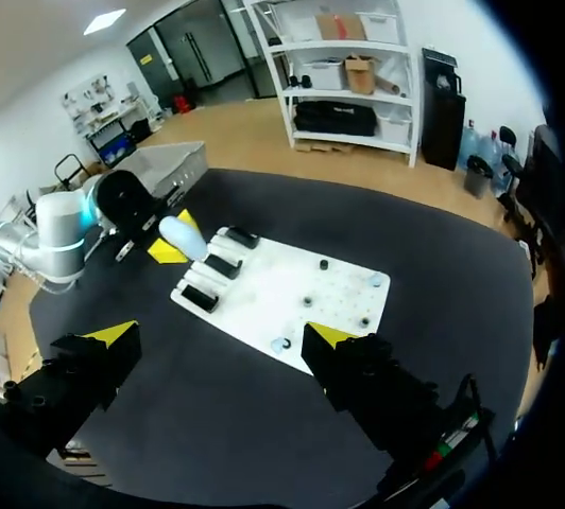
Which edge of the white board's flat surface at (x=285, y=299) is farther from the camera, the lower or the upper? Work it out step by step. Normal (right, down, forward): x=-0.13, y=-0.58, z=-0.80
Result: the upper edge
